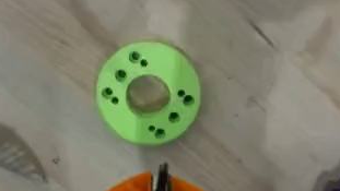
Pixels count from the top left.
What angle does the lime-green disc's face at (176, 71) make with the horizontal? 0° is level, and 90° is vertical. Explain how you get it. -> Normal (right, down, forward): (0.01, 0.24, -0.97)
Up: (0.01, 0.22, -0.97)
Result: 1 deg
